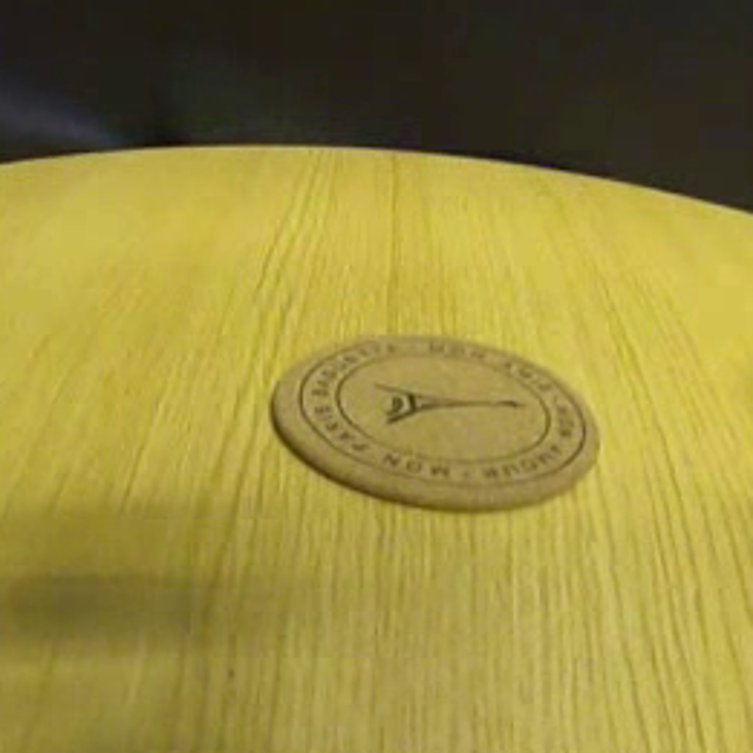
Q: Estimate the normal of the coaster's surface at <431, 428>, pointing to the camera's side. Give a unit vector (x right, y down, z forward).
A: x=0.09, y=-0.84, z=-0.54
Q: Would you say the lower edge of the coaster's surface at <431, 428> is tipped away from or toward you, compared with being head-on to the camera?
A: toward
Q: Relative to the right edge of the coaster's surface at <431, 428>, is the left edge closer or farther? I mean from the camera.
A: closer
